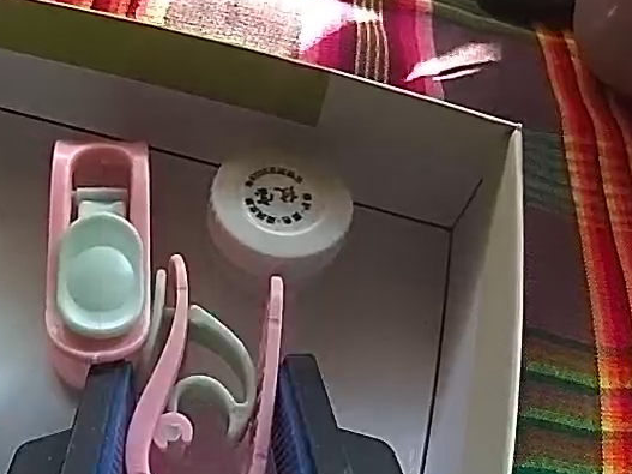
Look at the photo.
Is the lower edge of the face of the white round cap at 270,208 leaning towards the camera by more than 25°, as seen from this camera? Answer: Yes.
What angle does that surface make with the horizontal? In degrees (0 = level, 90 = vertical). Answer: 2°.
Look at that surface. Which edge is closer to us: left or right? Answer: The left edge.
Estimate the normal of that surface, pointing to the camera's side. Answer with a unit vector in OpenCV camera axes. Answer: [0.19, -0.54, -0.82]
